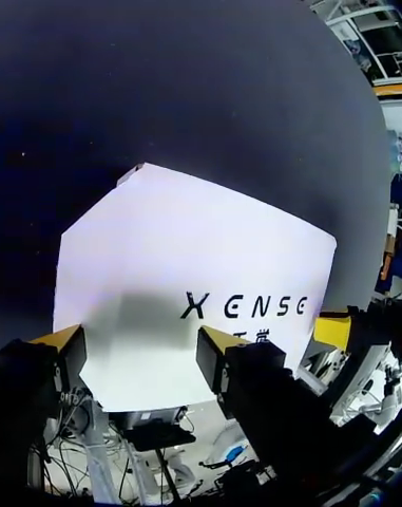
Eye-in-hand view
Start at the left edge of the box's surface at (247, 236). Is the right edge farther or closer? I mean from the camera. Farther.
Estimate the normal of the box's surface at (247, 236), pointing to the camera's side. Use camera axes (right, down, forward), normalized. [0.48, 0.14, -0.87]
